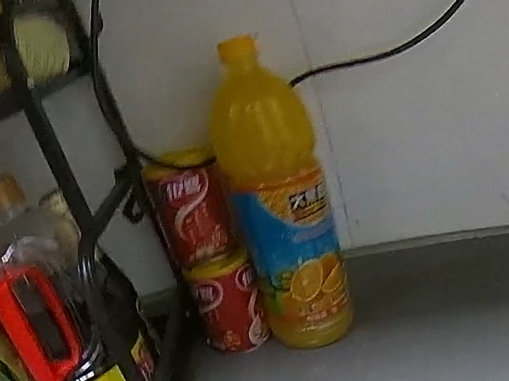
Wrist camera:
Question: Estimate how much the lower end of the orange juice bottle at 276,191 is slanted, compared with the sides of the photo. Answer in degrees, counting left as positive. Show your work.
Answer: Ends: lower 315,348; upper 233,37
Result: -15

